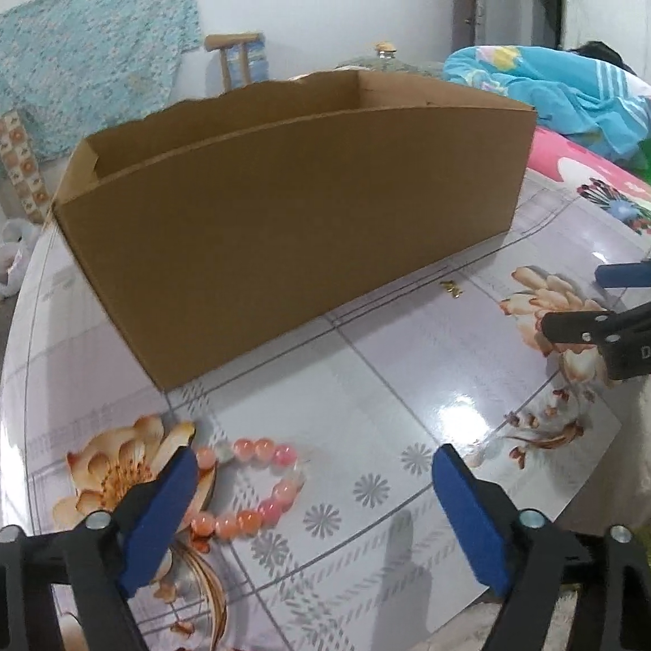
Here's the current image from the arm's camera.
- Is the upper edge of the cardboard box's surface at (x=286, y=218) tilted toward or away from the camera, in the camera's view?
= Toward.
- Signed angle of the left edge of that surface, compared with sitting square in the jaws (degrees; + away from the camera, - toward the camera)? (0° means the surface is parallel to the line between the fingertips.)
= -31
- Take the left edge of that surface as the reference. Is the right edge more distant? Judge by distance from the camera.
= Yes.
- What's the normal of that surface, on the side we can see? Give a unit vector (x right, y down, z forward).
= x=0.54, y=0.62, z=-0.57
